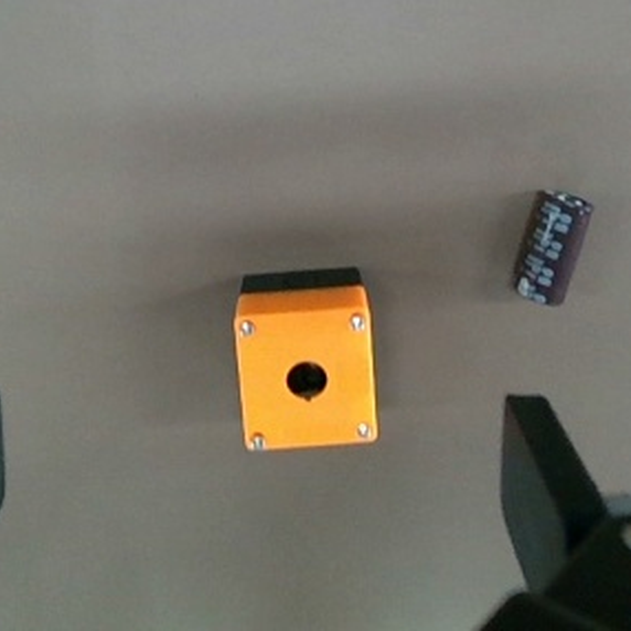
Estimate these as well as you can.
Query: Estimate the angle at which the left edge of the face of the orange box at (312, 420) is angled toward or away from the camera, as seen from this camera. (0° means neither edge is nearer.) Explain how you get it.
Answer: Normal (right, down, forward): (0.04, 0.38, -0.92)
Result: toward the camera by 2°
